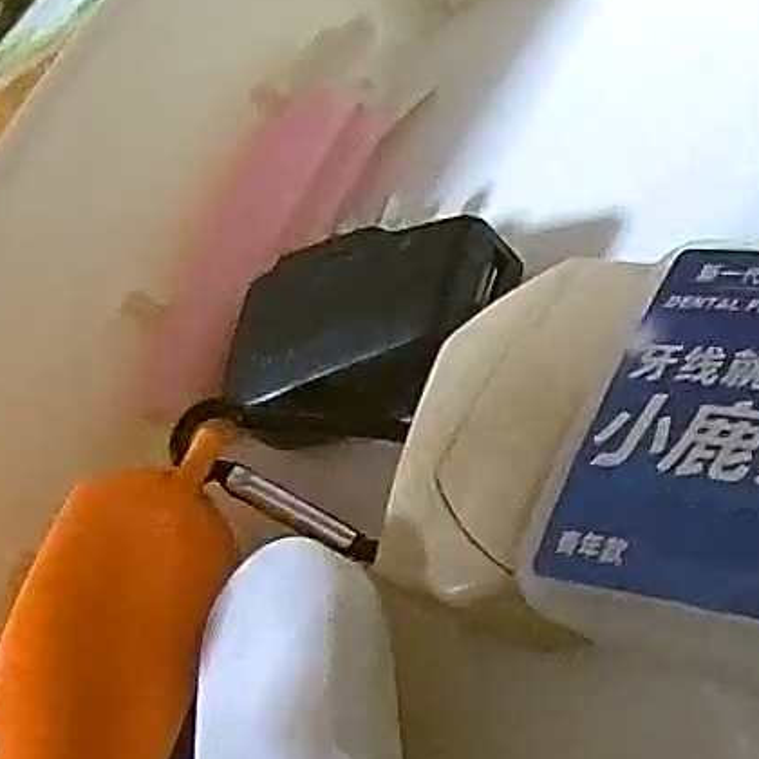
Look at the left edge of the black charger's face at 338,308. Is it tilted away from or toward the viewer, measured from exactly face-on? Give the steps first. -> Normal (right, down, forward): x=-0.58, y=-0.43, z=-0.69
Result: Away
